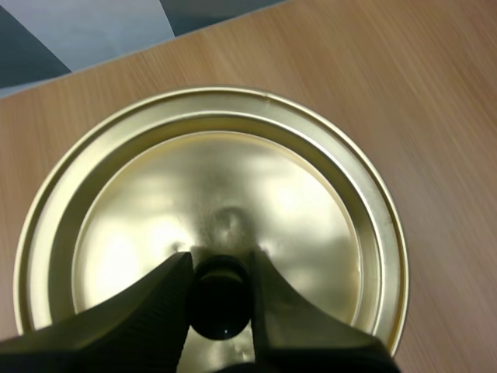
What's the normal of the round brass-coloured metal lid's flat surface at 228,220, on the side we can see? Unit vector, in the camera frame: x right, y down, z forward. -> [0.03, -0.12, -0.99]
